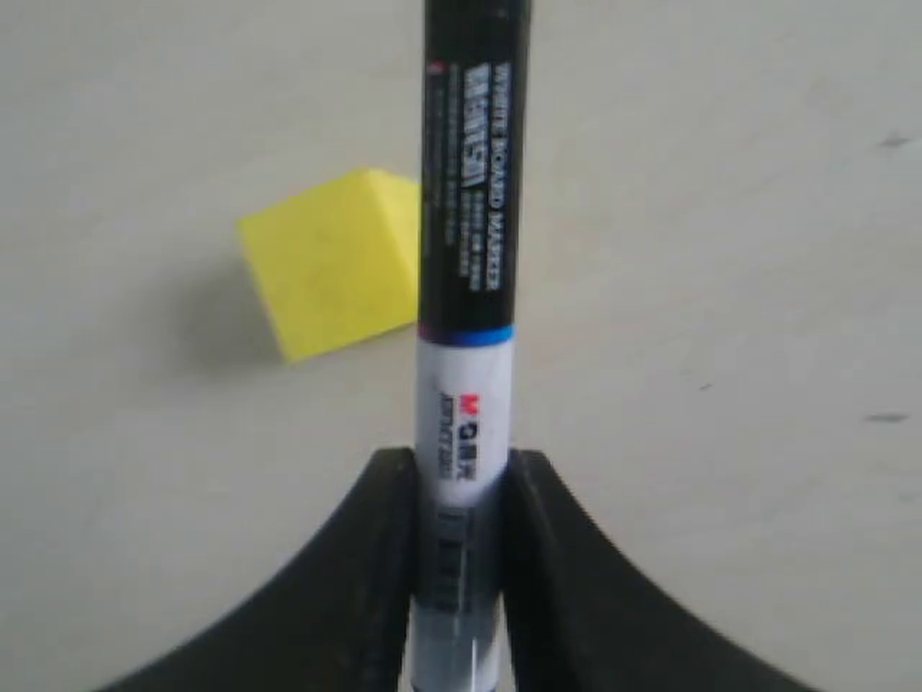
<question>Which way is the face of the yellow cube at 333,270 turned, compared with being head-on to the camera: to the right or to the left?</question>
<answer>to the left</answer>
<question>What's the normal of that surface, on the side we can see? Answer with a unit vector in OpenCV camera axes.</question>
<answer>(-0.28, 0.12, -0.95)</answer>
